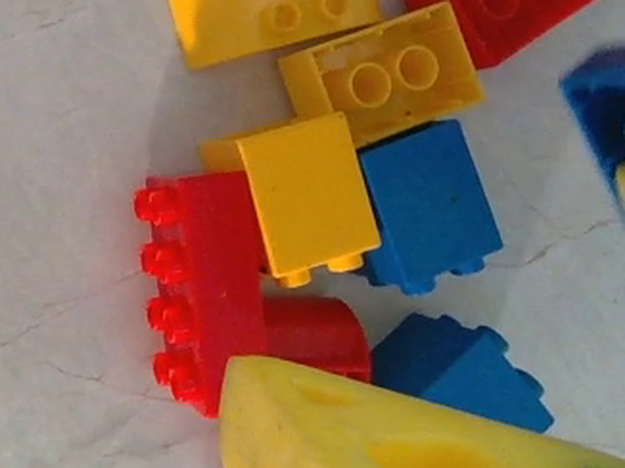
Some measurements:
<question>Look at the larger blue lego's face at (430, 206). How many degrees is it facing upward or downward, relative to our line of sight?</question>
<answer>2 degrees downward.</answer>
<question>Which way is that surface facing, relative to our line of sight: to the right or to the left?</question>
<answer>To the right.</answer>
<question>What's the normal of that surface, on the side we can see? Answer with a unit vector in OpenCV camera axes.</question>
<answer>[0.47, 0.07, -0.88]</answer>
